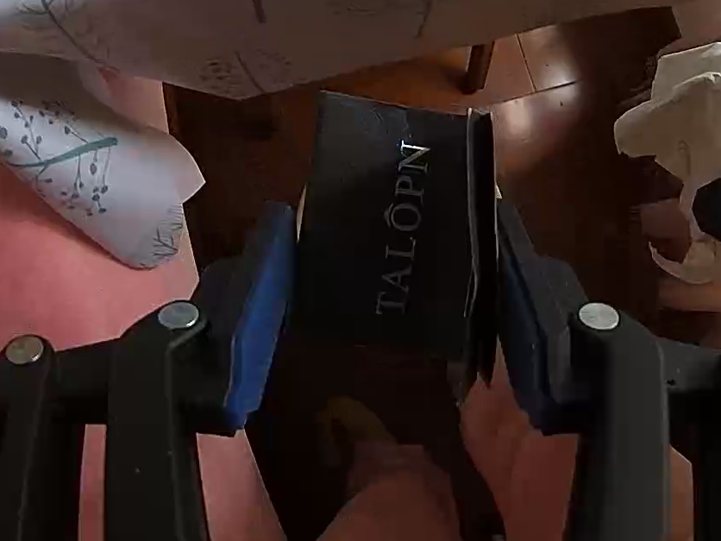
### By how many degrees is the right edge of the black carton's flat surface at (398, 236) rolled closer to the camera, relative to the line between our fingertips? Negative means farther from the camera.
5

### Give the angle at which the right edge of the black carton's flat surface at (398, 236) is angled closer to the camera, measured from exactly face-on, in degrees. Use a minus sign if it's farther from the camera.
2

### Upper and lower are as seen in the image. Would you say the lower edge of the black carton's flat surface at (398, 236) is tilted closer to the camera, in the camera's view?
Yep.

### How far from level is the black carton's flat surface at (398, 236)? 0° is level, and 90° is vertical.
20 degrees.

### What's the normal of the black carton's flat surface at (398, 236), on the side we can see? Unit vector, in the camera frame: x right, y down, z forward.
[-0.10, -0.21, -0.97]

